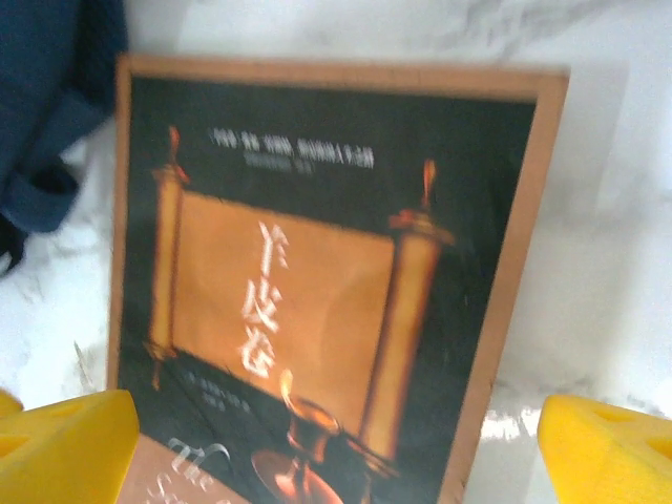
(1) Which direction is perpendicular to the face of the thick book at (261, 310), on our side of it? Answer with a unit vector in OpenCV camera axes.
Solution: x=-0.45, y=0.10, z=-0.89
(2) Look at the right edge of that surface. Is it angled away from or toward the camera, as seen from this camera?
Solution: Toward
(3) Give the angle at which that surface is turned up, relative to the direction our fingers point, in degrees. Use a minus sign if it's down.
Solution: 18
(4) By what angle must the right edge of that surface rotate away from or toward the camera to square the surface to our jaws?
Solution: Turn it away from the camera by 26 degrees
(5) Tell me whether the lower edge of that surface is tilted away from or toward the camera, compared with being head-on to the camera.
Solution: Away
